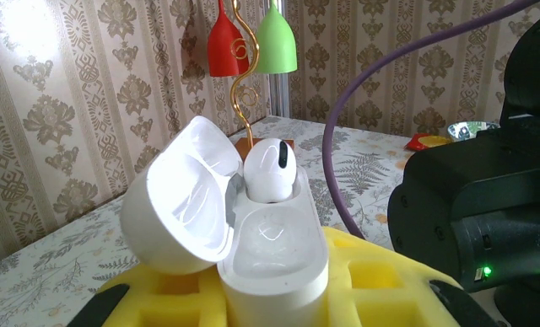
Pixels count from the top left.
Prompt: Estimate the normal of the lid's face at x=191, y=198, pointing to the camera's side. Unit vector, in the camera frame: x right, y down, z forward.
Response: x=0.76, y=-0.55, z=-0.35

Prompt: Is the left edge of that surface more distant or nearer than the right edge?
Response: nearer

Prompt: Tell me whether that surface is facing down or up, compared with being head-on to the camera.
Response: up

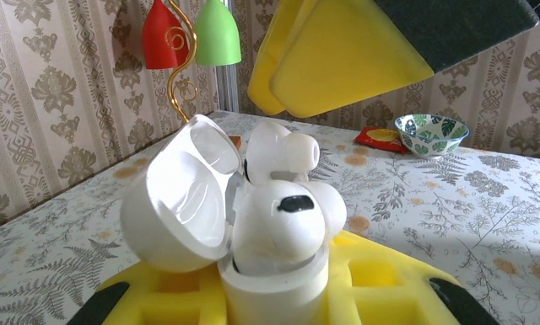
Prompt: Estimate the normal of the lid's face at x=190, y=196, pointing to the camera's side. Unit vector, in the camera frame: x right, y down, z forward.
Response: x=0.74, y=-0.63, z=-0.23

